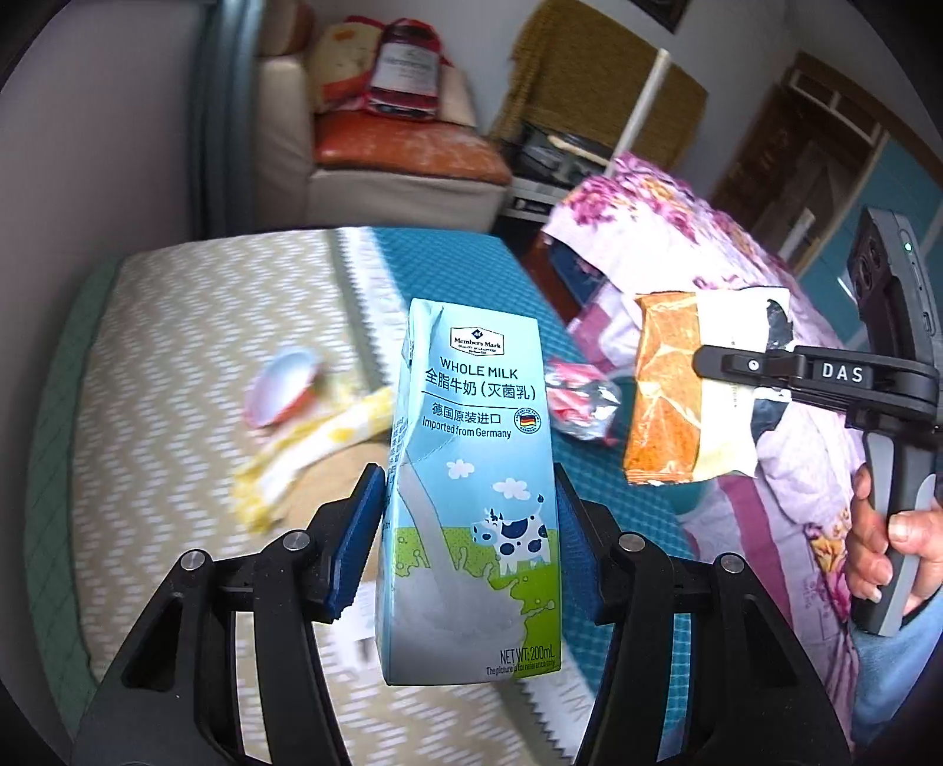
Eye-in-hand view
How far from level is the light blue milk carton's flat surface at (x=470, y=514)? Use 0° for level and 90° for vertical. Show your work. Normal (right, down, forward): (0.28, -0.45, -0.85)
Up: (0.31, -0.58, -0.75)
Result: 9°.
